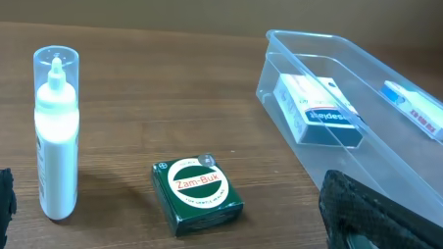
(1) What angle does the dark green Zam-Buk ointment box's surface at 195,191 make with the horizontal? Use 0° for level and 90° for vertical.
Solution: 4°
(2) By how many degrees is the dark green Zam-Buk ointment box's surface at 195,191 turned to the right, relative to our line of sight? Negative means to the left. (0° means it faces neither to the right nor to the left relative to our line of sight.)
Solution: 14
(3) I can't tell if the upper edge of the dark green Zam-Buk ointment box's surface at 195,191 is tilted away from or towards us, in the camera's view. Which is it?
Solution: away
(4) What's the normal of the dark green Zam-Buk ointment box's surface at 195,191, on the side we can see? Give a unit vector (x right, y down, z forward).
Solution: [0.25, -0.72, -0.65]
